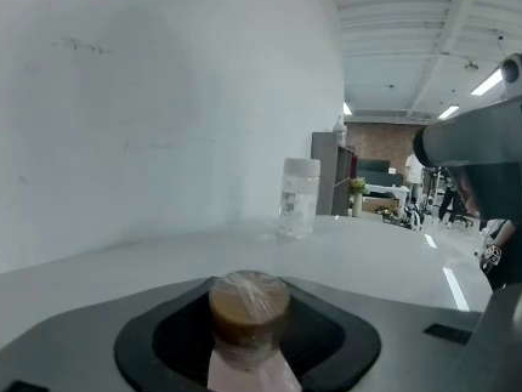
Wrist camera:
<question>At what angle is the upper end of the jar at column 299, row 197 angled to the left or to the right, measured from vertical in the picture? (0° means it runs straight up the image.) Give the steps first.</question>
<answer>Ends: upper column 304, row 158; lower column 293, row 236
Result: 8° right</answer>
